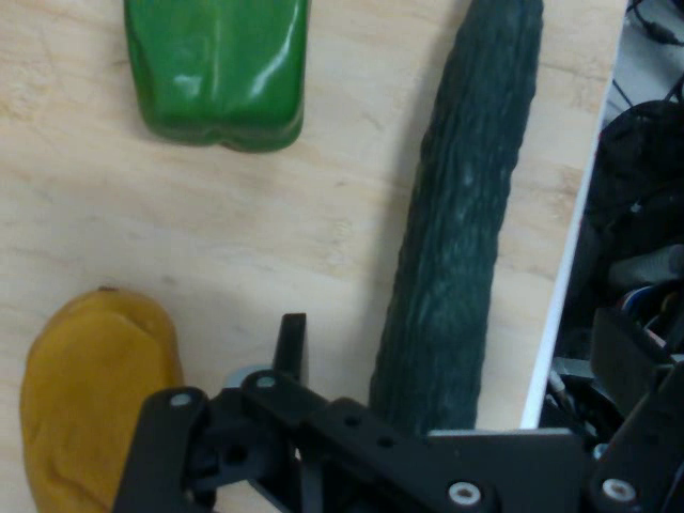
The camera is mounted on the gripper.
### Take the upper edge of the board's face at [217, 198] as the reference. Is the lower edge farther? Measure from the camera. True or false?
False.

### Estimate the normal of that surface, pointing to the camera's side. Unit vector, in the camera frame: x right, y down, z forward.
(0.09, -0.12, -0.99)

